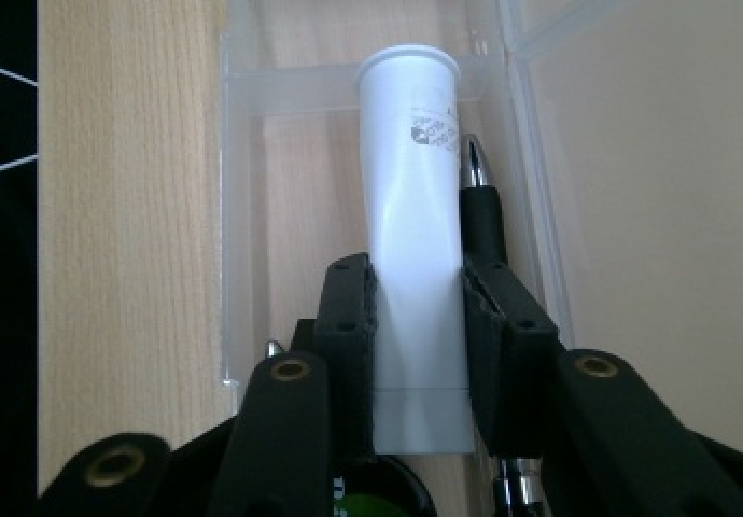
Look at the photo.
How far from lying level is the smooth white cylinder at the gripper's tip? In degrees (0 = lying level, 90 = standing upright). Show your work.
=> Ends: upper (404, 46); lower (419, 453)
Axis, lower to upper (right, down, forward): (-0.03, -1.00, 0.09)
Up: (0.00, -0.21, -0.98)
Result: 7°
